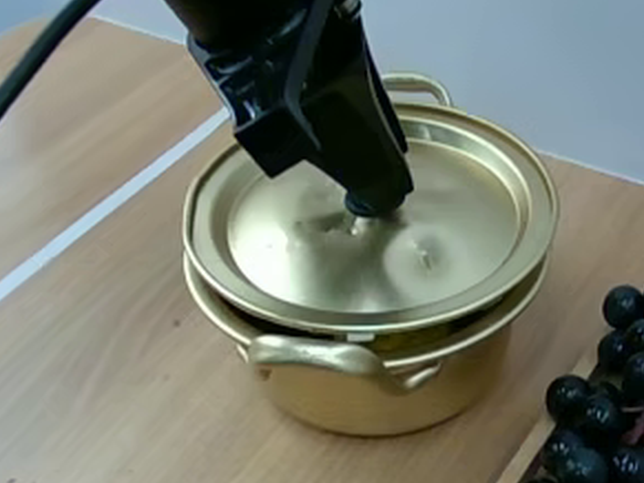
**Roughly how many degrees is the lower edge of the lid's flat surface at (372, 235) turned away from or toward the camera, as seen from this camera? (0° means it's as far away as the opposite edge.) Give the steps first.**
Normal (right, down, forward): (-0.11, -0.80, -0.60)
Result: Toward the camera by 53 degrees

